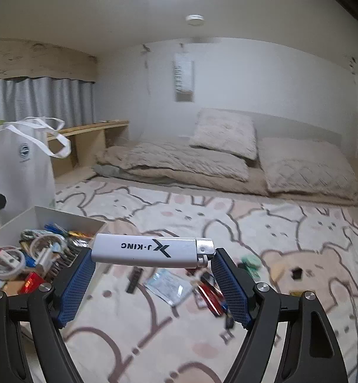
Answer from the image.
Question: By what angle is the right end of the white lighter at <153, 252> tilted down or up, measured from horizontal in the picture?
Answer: 3° down

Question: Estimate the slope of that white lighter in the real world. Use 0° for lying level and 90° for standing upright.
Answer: 1°

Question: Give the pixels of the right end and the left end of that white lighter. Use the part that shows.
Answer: <215, 254> and <91, 246>

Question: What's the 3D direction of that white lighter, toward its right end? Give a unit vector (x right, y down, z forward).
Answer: (1.00, 0.03, 0.02)

